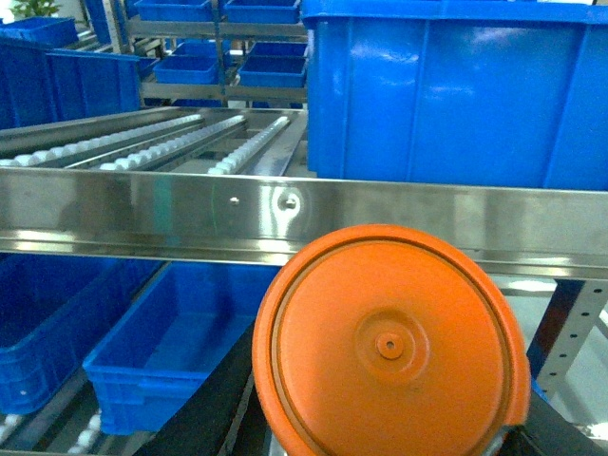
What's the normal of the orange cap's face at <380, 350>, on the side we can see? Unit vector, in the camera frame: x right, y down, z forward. [-0.02, -0.19, -0.98]
